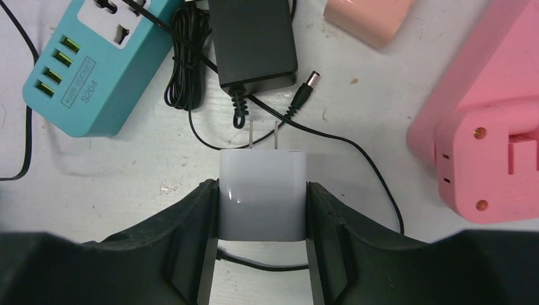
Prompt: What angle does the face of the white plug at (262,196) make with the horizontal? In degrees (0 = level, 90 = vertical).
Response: 9 degrees

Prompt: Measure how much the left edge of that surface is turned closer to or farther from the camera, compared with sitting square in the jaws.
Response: farther from the camera by 2 degrees

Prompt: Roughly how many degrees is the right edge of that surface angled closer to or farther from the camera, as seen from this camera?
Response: closer to the camera by 2 degrees

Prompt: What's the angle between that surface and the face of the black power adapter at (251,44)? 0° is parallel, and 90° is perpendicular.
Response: 5 degrees

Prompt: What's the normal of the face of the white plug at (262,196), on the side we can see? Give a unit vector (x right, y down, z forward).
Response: [-0.02, -0.05, -1.00]

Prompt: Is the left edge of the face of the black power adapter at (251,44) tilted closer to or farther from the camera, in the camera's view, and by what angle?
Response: farther from the camera by 6 degrees

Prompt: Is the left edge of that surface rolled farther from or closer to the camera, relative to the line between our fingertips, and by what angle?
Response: farther from the camera by 3 degrees

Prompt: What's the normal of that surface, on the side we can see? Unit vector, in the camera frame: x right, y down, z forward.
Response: [-0.04, 0.03, -1.00]

